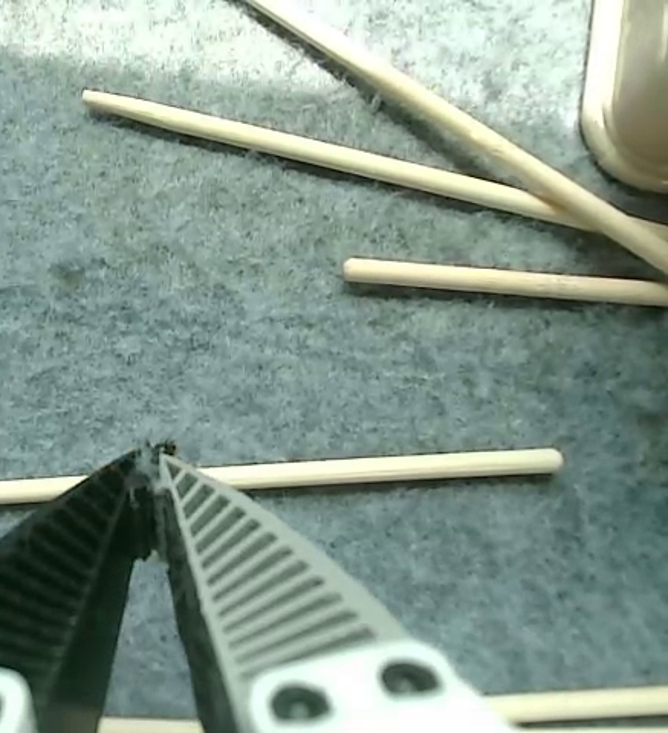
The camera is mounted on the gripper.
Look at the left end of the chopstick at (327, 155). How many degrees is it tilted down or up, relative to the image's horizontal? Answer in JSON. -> {"direction": "up", "degrees": 14}
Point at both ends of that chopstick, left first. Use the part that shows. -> (82, 95) and (595, 220)
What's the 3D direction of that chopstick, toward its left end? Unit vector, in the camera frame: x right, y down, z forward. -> (-0.96, -0.28, -0.08)
